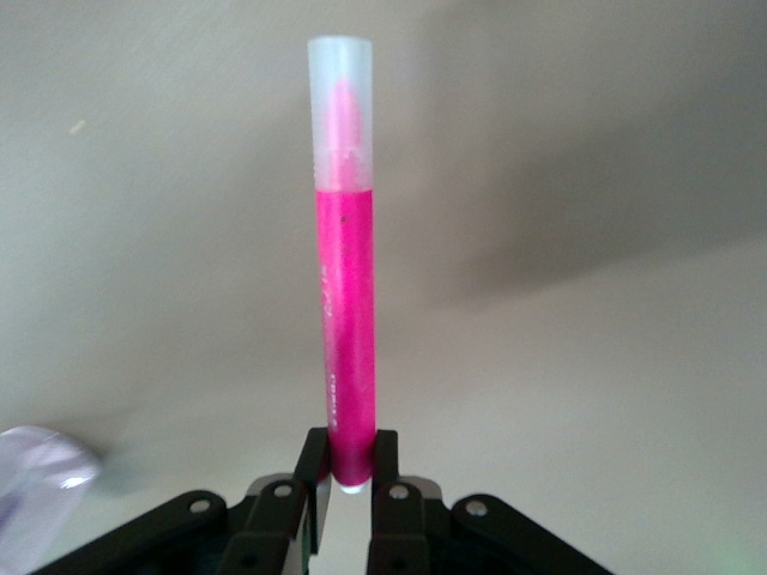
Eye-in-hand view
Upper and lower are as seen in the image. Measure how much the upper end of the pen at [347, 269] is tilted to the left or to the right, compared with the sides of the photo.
left by 1°
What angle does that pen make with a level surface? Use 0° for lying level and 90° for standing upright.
15°
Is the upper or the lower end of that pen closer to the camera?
upper
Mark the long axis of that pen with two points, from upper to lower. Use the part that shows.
[343, 36] and [351, 492]
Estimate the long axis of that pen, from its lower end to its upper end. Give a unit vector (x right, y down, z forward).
(0.01, -0.94, -0.35)
